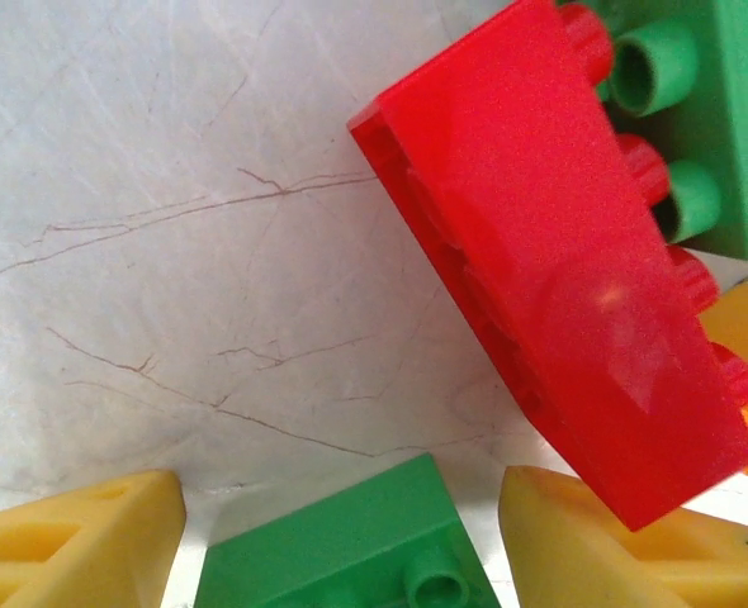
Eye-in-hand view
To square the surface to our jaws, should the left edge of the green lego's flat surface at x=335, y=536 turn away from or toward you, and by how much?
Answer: Turn it 23° toward me
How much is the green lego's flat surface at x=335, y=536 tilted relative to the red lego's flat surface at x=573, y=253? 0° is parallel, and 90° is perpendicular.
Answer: 86°
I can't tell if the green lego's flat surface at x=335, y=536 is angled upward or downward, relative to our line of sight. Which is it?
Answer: Up
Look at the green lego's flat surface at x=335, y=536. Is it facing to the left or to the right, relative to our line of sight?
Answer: Left
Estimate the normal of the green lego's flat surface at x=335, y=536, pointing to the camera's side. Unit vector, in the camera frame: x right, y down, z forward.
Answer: x=-0.37, y=-0.85, z=-0.37
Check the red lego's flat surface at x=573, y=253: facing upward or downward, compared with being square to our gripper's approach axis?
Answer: Up
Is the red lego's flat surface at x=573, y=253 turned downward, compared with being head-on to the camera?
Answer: Yes
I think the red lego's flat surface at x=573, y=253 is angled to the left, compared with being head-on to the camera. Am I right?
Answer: No
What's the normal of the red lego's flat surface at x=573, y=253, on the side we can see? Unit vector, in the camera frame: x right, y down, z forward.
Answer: x=0.13, y=0.29, z=-0.95
